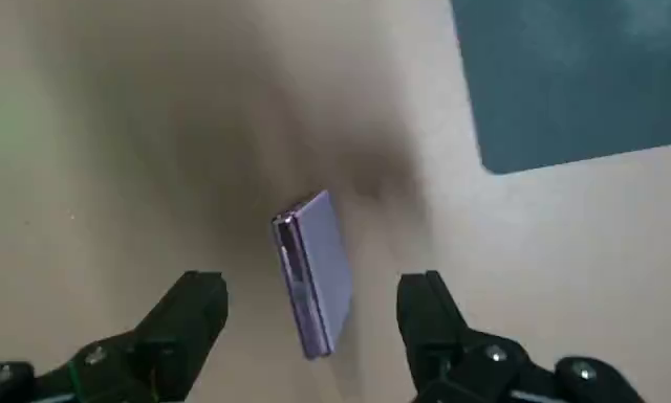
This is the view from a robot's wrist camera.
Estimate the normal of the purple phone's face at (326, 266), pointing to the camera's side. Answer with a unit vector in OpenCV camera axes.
(0.95, -0.24, -0.19)
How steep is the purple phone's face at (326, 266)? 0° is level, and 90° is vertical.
89 degrees
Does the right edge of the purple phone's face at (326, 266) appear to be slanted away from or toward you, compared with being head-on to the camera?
away
